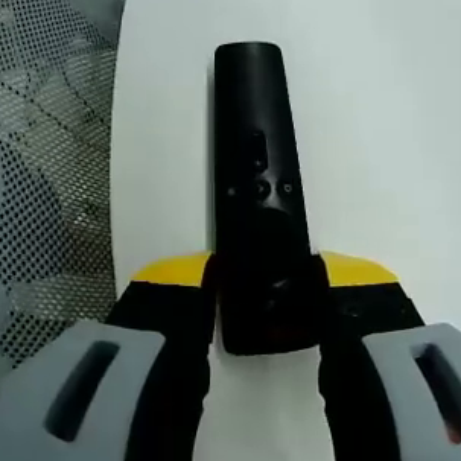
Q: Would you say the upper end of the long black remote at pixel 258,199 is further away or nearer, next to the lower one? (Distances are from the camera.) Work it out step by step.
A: Ends: upper 247,43; lower 272,353
Axis, lower to upper (right, down, forward): [-0.05, -0.98, 0.17]
Result: Further away.
